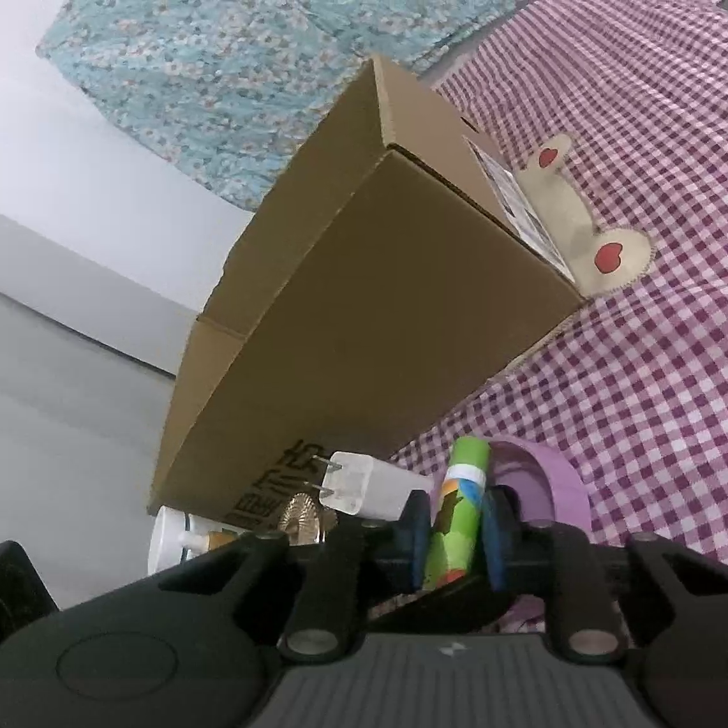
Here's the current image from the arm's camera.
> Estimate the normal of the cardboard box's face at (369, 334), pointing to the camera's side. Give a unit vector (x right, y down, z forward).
(0.05, 0.71, -0.70)
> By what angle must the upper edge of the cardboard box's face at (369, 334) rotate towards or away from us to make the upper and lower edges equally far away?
turn it away from us by 42 degrees
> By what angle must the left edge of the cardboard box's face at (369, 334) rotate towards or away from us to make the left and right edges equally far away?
turn it away from us by 4 degrees
